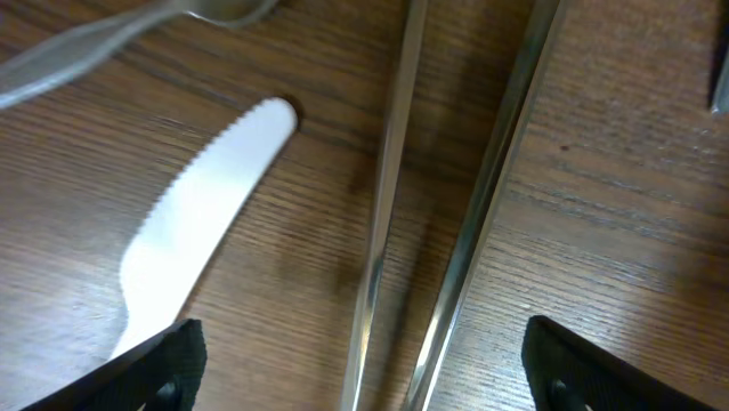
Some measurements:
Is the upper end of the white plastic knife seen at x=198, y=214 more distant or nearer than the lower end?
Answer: Nearer.
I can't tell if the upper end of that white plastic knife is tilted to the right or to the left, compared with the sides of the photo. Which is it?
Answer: To the right.
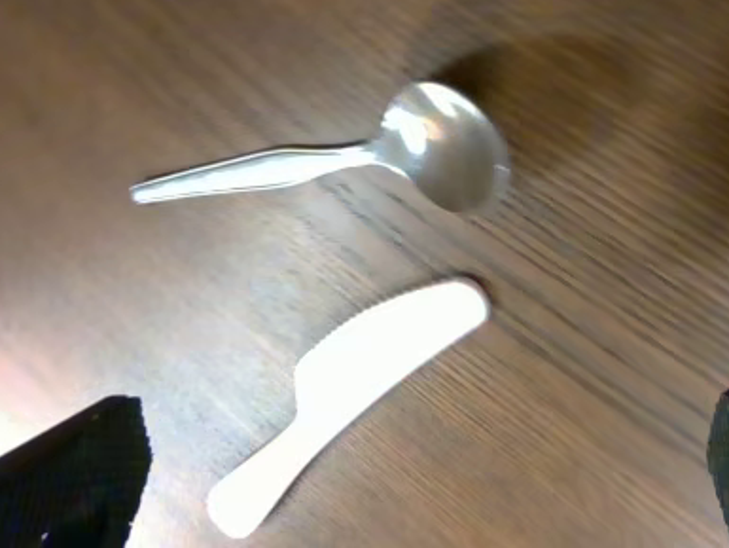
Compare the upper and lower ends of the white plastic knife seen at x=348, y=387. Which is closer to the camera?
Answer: The upper end.
